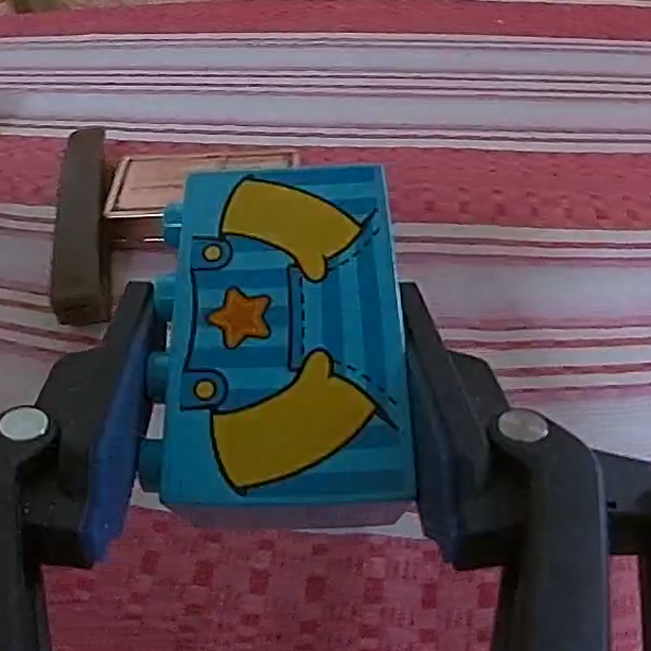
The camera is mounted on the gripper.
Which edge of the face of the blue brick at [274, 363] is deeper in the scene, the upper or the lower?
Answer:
the upper edge
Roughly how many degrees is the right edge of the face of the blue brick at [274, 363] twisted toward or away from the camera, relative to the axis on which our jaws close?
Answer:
toward the camera by 5 deg
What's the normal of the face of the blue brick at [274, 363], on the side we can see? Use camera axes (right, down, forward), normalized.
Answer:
[-0.01, -0.41, -0.91]
